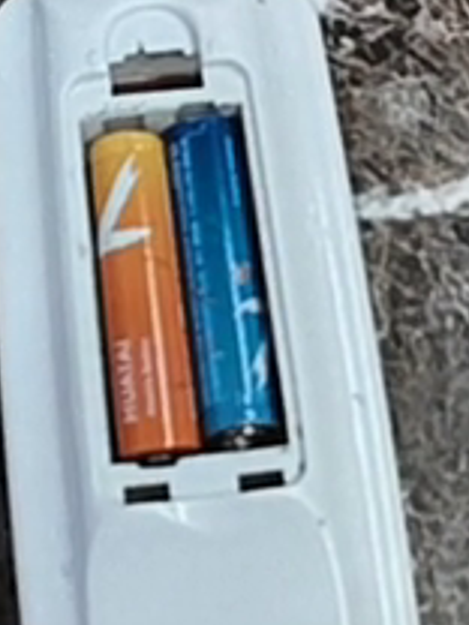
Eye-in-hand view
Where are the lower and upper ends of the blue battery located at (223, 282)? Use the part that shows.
(242, 447) and (204, 116)
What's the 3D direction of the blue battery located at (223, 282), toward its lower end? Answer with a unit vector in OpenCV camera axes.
(0.11, 0.96, -0.25)
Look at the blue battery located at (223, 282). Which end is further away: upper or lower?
upper
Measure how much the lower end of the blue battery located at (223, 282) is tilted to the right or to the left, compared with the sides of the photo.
right by 7 degrees
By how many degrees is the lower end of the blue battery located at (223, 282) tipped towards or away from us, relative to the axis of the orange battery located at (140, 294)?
towards by 1 degree
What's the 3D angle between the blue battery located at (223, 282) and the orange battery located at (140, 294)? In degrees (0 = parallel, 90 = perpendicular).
1 degree
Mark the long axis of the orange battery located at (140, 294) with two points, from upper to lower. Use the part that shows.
(123, 130) and (159, 458)
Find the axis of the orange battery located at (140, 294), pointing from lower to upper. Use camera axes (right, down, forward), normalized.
(-0.13, -0.96, 0.24)
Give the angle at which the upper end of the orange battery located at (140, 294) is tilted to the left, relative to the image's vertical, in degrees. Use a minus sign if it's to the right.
6
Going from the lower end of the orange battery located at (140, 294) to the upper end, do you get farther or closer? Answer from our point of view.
farther
